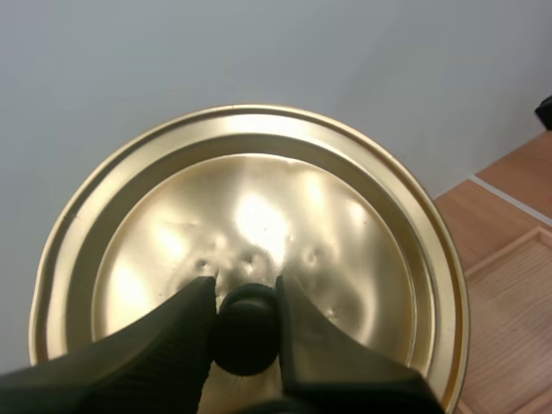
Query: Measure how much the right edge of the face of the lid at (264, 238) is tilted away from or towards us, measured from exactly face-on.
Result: 3° towards
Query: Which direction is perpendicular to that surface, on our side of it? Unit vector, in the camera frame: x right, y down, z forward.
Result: x=-0.02, y=-0.10, z=-0.99
